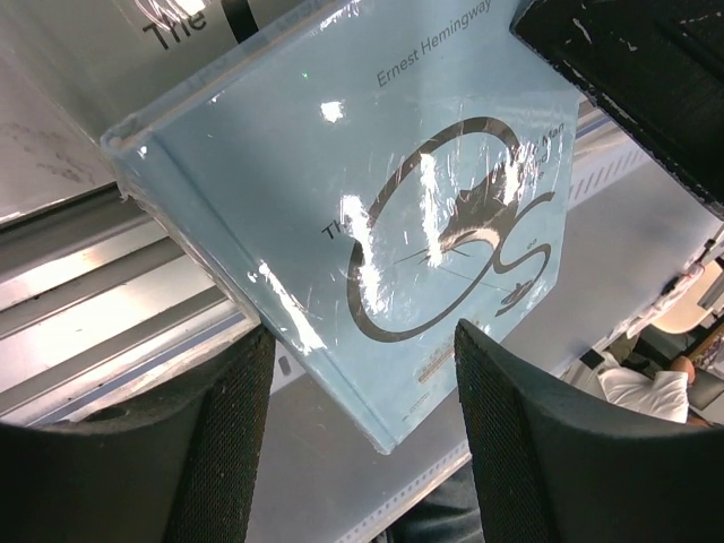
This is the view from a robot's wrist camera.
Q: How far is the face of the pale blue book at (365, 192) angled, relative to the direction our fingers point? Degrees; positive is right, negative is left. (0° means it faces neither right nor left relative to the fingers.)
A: 38
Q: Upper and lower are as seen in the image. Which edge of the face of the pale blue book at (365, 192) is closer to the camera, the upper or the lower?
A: Upper.
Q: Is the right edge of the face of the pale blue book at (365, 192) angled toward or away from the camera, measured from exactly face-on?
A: Away.
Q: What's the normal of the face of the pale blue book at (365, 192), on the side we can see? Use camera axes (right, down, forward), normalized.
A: [0.60, 0.49, -0.63]
